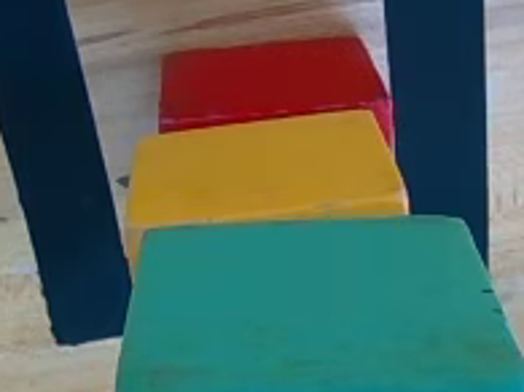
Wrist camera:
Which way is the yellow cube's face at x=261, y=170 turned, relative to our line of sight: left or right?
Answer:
Left
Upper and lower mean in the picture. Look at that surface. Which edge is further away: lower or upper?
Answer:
Upper
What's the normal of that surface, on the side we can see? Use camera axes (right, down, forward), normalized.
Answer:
[-0.12, -0.91, -0.40]
